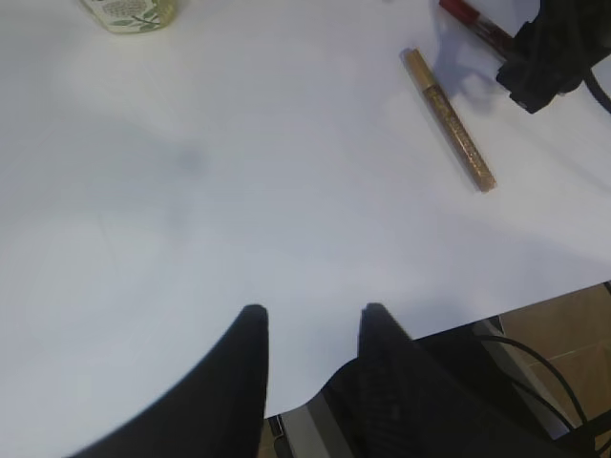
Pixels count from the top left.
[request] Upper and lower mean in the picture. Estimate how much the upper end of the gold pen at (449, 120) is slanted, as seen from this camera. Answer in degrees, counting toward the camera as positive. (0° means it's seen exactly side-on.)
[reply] 3
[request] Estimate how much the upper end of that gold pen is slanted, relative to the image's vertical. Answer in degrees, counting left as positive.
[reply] 30
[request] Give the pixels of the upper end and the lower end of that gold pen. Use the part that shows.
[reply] (409, 50) and (489, 190)
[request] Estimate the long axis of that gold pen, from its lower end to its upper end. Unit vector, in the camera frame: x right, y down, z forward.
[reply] [-0.52, -0.85, -0.10]
